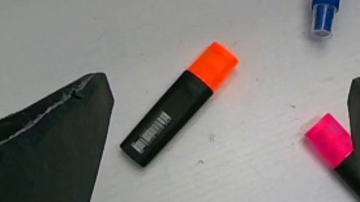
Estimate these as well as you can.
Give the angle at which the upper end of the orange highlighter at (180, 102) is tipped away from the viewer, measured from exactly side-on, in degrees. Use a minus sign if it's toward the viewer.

11

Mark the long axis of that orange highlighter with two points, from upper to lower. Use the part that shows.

(228, 50) and (129, 156)

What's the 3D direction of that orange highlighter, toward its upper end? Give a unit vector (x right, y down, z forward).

[0.67, -0.72, 0.19]

